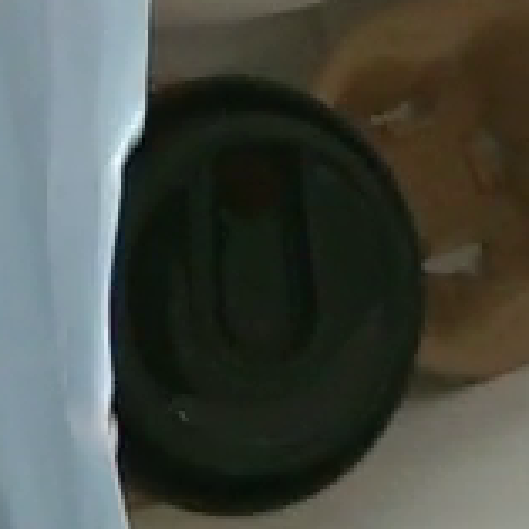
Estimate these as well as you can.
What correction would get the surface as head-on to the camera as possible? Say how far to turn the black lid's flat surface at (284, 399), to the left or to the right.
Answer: Turn it to the left by 24°
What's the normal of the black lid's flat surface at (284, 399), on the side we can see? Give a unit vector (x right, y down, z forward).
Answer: x=0.38, y=0.06, z=-0.92
